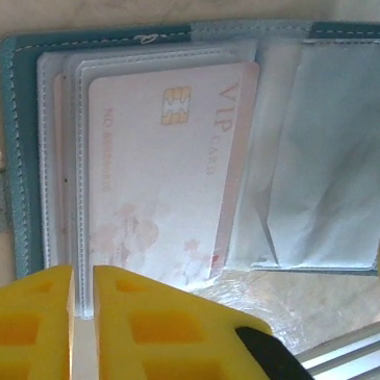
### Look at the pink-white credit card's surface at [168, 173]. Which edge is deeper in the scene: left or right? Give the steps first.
Normal (right, down, forward): (0.48, 0.50, -0.72)
Result: right

